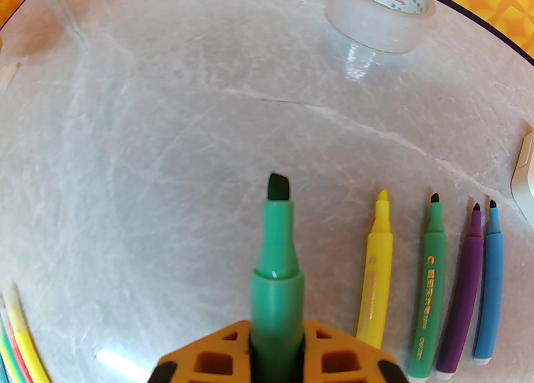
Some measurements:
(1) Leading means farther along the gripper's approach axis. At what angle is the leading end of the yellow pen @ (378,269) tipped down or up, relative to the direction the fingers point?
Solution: up by 42°
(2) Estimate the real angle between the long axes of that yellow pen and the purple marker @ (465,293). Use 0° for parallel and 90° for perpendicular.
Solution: 9°
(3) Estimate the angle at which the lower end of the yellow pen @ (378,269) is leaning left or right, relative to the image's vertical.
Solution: left by 5°
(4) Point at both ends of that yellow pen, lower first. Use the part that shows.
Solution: (368,348) and (381,189)
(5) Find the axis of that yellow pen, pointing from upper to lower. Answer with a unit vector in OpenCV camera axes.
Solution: [-0.14, 0.94, -0.32]
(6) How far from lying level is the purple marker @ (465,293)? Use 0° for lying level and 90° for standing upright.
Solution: 2°
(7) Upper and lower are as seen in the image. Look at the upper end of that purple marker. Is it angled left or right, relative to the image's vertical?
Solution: right
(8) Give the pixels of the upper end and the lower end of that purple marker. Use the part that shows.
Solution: (476,203) and (439,379)
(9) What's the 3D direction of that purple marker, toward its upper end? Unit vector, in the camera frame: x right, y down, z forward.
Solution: [0.29, -0.91, 0.29]
